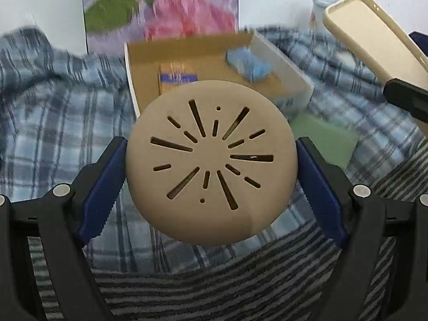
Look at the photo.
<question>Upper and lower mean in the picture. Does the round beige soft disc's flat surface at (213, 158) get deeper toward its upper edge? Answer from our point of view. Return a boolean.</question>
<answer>True</answer>
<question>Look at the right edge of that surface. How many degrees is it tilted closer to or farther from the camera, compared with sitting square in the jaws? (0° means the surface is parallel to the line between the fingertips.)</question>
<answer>2° closer</answer>
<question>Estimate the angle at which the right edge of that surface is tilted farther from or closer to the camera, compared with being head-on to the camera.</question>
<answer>1° closer</answer>
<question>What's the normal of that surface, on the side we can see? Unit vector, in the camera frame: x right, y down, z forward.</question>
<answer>x=-0.01, y=-0.29, z=-0.96</answer>
